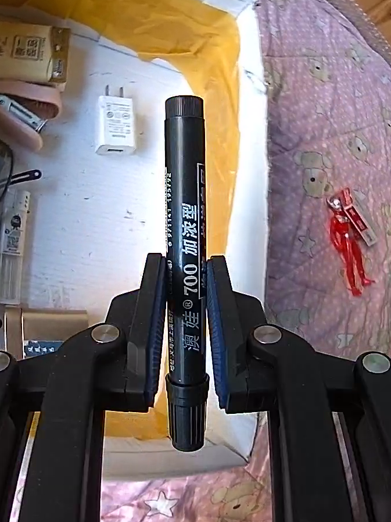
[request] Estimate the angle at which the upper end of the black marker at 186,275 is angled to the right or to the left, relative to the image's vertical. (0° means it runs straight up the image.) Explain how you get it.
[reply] Ends: upper 184,95; lower 188,451
Result: left by 1°
